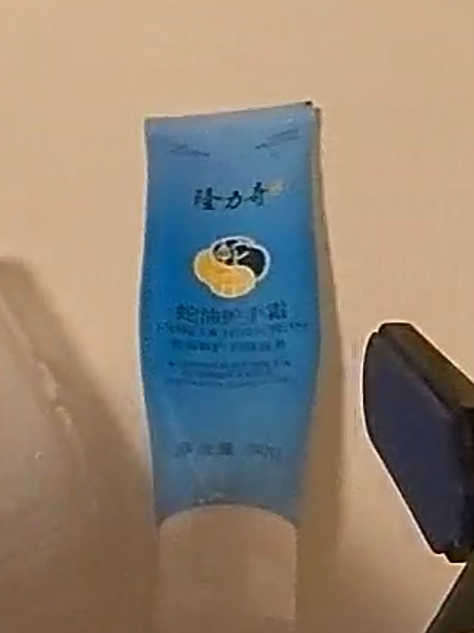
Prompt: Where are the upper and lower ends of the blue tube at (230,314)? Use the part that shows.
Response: (230,103) and (229,524)

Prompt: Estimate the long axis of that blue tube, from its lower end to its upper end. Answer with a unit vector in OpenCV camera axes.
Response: x=0.00, y=-0.84, z=0.55

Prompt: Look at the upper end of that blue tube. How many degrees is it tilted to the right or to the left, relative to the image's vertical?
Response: 0°

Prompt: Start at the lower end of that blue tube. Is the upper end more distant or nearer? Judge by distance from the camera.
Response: More distant

